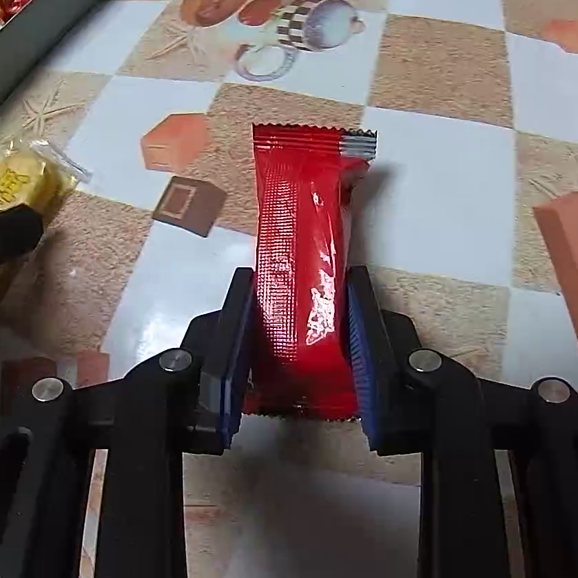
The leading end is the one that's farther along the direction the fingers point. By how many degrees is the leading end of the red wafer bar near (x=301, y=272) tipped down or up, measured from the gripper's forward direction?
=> 49° up
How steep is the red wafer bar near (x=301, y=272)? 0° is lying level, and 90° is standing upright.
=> 7°
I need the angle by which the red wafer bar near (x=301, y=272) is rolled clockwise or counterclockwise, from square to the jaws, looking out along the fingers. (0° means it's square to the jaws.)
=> 2° clockwise
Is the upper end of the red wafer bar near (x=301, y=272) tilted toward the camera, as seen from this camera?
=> no
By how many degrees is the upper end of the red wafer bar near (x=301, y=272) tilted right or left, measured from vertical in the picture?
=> 2° right
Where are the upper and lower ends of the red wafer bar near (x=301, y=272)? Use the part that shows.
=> (x=306, y=125) and (x=296, y=418)
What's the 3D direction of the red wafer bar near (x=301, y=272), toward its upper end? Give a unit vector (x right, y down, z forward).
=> (0.04, -0.98, 0.17)
